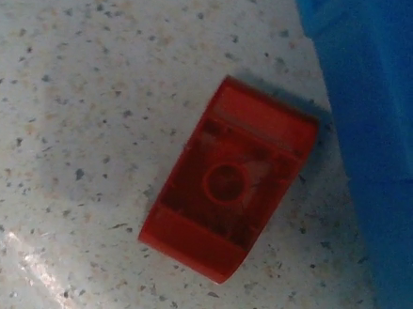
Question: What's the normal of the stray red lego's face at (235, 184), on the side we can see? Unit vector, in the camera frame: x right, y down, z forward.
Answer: [0.01, -0.12, -0.99]

